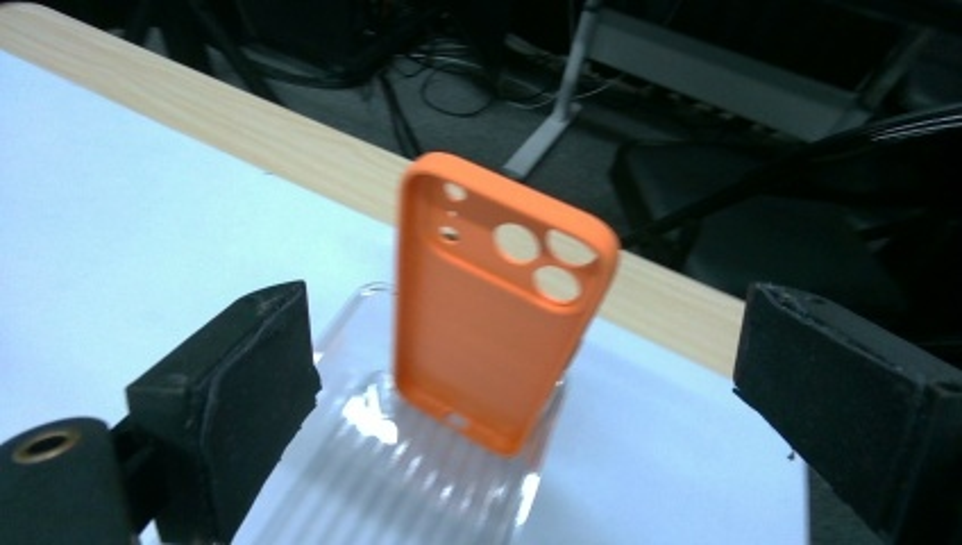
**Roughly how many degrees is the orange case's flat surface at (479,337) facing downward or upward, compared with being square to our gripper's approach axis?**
24 deg down

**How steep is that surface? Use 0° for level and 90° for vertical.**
87 deg

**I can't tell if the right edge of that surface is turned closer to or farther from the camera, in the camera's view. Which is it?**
closer

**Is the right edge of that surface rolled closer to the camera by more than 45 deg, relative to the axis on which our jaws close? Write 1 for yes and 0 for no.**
0

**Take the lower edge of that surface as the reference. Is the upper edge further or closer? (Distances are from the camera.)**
closer

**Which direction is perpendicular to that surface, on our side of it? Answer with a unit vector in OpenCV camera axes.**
x=-0.44, y=0.59, z=-0.68

